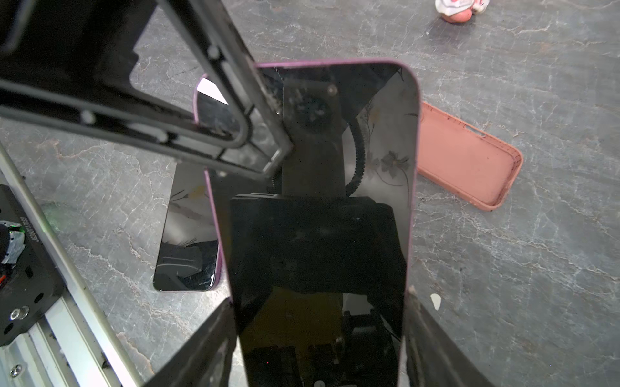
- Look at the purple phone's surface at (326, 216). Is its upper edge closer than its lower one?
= yep
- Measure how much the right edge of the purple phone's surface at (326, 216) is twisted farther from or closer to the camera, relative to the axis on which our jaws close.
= farther by 2°
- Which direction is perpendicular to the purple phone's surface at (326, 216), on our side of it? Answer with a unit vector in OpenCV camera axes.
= x=0.01, y=0.30, z=-0.96
